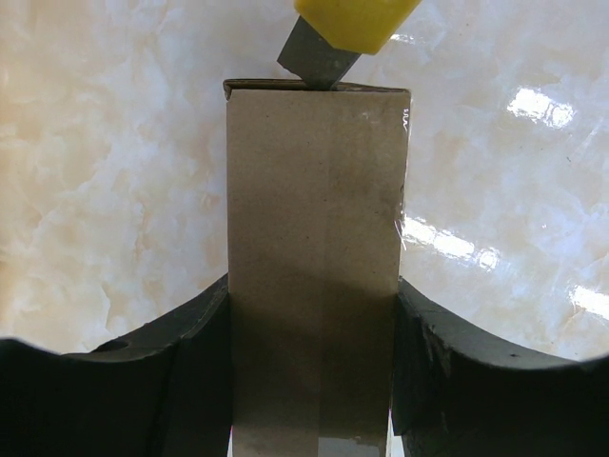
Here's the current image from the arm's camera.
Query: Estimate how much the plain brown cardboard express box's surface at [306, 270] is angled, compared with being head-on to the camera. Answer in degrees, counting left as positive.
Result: 2
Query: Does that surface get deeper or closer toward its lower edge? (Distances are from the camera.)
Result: Deeper
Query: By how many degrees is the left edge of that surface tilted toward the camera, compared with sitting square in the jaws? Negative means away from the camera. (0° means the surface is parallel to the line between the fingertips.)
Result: 0
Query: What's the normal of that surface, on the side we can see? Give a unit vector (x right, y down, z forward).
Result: [-0.03, 0.20, -0.98]
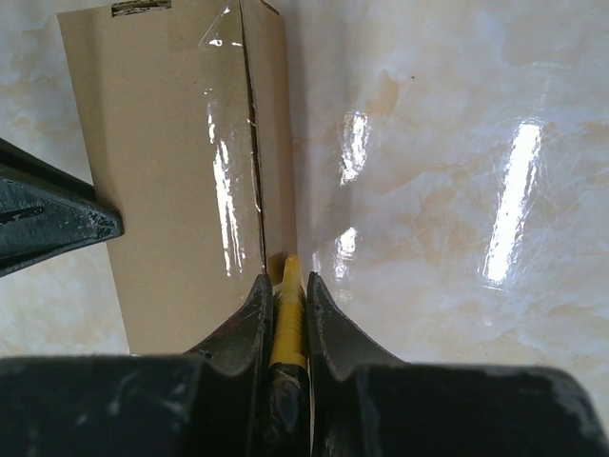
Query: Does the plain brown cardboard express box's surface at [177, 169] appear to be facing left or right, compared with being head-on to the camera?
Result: Left
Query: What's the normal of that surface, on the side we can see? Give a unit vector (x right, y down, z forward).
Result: [-0.28, 0.30, -0.91]
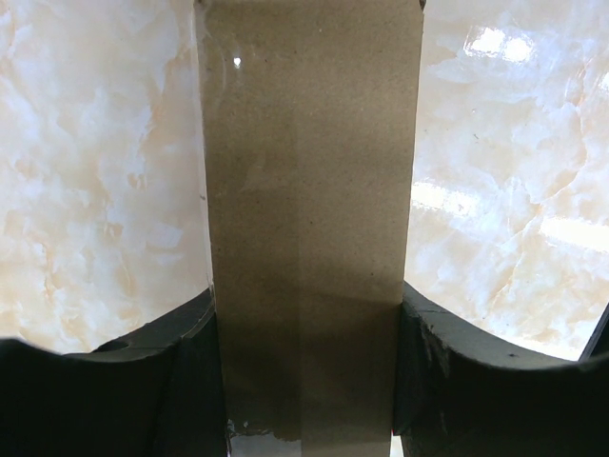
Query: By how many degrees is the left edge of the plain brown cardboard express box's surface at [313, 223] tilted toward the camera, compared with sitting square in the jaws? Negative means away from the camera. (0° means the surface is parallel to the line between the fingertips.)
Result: 5
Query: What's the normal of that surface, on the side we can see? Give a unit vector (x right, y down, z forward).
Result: [0.05, 0.27, -0.96]
